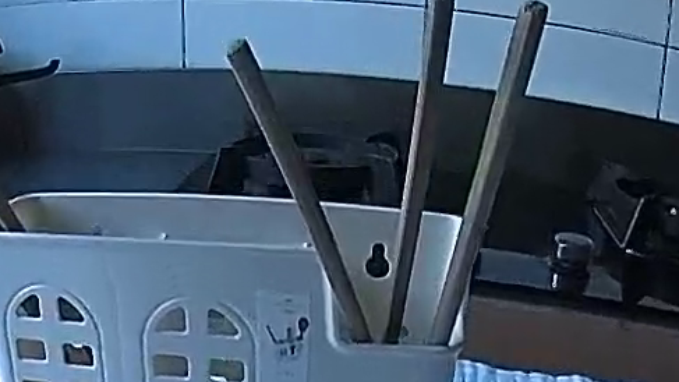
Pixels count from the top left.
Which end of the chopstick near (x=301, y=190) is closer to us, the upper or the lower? upper
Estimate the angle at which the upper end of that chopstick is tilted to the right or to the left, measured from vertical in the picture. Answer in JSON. {"direction": "left", "degrees": 23}
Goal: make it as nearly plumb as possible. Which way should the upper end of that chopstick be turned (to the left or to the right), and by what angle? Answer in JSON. {"turn": "right", "degrees": 21}
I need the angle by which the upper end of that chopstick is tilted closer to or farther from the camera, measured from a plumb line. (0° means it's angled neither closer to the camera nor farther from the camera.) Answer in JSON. {"direction": "closer", "degrees": 26}
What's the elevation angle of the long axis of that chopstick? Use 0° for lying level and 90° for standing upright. 58 degrees
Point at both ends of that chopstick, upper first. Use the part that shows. (x=233, y=41) and (x=364, y=343)
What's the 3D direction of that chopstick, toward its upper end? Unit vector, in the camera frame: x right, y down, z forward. (-0.27, -0.75, -0.61)
